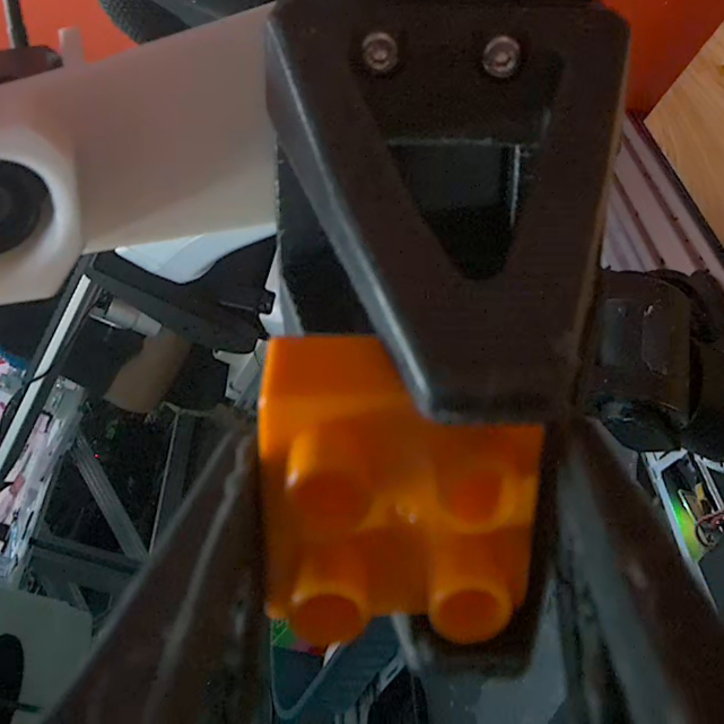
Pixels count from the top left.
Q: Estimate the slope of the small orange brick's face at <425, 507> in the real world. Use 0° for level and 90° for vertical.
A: 76 degrees
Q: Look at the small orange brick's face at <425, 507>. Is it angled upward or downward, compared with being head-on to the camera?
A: down
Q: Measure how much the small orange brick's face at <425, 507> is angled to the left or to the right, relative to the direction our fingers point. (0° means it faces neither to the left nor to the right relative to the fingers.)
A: 2 degrees right
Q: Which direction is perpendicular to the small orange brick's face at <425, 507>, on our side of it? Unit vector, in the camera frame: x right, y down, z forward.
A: [-0.03, 0.41, -0.91]
